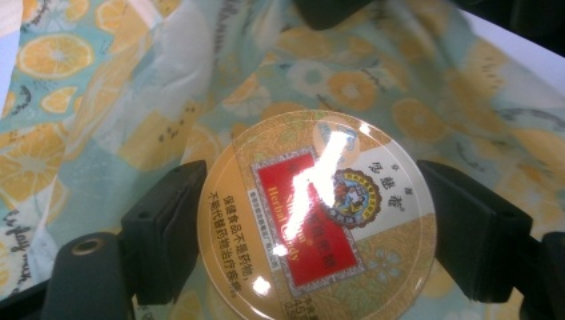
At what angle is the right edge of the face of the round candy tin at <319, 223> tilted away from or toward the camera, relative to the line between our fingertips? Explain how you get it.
Normal (right, down, forward): [-0.03, -0.40, -0.92]
Line between the fingertips: [1.00, 0.00, 0.00]
Result: 2 degrees toward the camera

